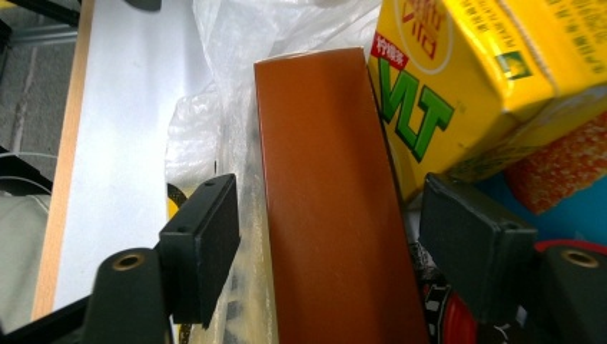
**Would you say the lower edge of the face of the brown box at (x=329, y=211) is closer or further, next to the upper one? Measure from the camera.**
Closer.

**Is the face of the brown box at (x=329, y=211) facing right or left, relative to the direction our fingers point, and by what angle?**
Left by 3°.

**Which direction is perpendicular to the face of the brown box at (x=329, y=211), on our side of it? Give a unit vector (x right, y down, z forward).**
x=-0.04, y=-0.32, z=-0.95

